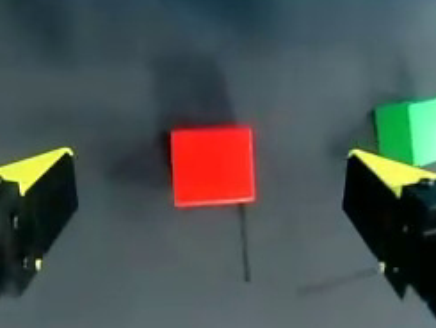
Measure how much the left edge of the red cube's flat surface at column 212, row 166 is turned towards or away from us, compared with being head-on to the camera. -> 6° towards
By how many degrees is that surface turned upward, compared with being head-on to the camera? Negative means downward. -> -6
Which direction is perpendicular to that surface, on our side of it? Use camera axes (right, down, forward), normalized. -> [0.11, 0.10, -0.99]
